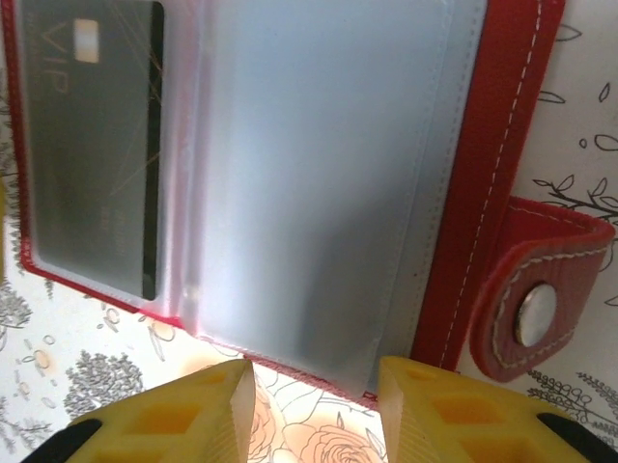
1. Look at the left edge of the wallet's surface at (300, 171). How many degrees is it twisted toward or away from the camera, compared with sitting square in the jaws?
Away by 20 deg.
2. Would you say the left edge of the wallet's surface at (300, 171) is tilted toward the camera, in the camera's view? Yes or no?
No.
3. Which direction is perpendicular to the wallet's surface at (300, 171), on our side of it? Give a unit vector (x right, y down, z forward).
(-0.34, 0.20, -0.92)
